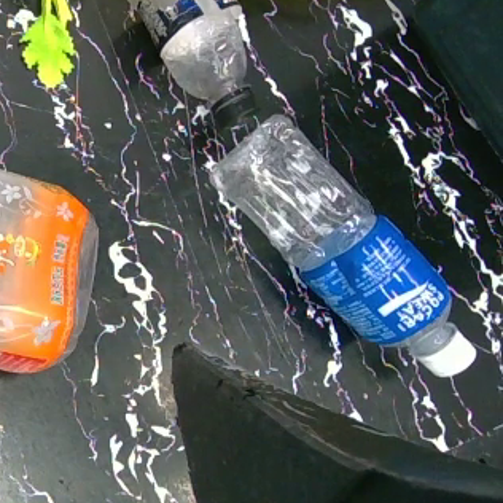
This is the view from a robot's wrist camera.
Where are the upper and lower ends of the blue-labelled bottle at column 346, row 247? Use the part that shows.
column 242, row 140 and column 464, row 369
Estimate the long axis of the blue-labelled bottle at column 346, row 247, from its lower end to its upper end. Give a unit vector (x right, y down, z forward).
(-0.66, -0.75, -0.10)
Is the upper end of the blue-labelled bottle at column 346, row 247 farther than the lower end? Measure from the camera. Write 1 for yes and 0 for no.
0
